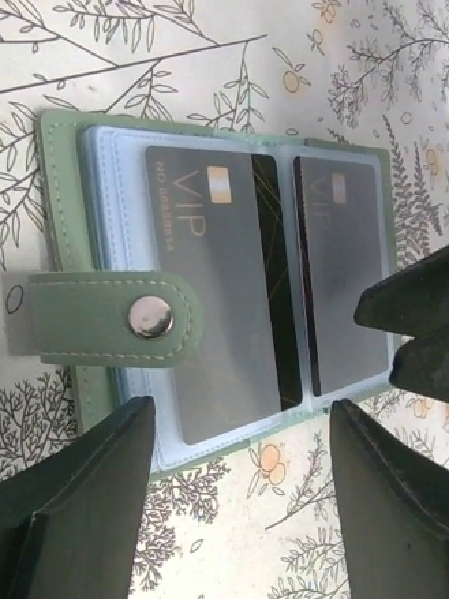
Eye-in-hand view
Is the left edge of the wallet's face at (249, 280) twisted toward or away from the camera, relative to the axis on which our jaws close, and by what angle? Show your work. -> Normal (right, down, forward): x=0.67, y=-0.05, z=-0.74
Line between the fingertips: x=1.00, y=0.00, z=-0.04
Result: 45° toward the camera
